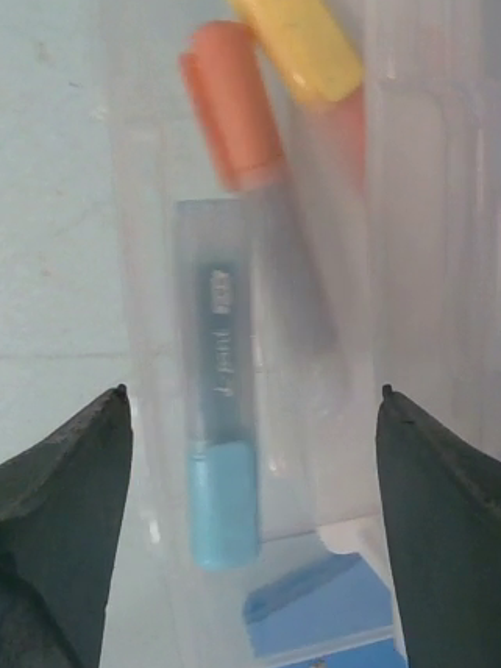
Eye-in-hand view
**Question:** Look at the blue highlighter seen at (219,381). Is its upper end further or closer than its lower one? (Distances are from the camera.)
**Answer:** closer

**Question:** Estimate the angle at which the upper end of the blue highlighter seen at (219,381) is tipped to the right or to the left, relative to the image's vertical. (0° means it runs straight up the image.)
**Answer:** 2 degrees to the left

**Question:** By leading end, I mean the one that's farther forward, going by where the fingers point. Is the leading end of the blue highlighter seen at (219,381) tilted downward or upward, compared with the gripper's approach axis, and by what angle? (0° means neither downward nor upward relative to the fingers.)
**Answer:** 48 degrees upward

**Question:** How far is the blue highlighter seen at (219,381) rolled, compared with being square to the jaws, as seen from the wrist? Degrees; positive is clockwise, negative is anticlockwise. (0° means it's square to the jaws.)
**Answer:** -2

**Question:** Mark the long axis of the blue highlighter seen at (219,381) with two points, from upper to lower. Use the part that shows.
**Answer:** (212,199) and (227,569)

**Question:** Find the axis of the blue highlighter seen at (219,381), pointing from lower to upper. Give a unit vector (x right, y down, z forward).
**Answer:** x=-0.03, y=-0.98, z=-0.17

